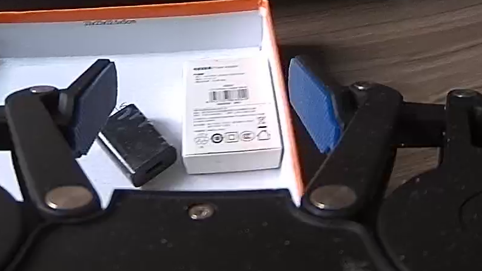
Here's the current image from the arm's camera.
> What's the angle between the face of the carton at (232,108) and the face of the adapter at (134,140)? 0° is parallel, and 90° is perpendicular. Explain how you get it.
Normal (right, down, forward): x=-0.02, y=-0.53, z=-0.85
Other normal: x=0.02, y=-0.51, z=-0.86
Result: 2°
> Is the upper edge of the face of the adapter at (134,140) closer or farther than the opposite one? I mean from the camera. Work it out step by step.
Normal (right, down, forward): x=0.02, y=-0.51, z=-0.86
Result: farther
